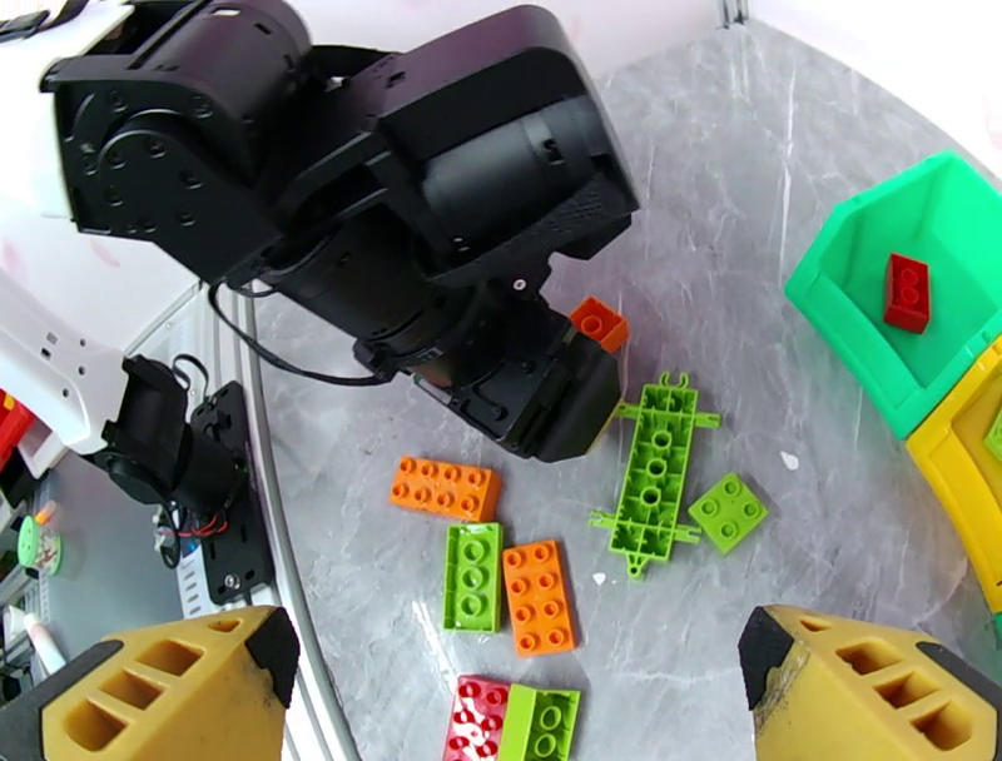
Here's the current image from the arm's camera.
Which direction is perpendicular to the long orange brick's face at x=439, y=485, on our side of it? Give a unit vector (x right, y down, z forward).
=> x=-0.30, y=-0.47, z=-0.83
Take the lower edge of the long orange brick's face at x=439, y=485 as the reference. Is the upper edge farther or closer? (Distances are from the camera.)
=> Farther.
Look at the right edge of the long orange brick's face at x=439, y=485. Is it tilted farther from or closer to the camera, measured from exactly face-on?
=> Closer to the camera.
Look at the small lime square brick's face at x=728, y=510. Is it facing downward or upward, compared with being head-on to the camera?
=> Upward.
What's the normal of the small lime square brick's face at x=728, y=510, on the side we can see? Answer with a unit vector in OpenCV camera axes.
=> x=-0.33, y=-0.47, z=-0.82
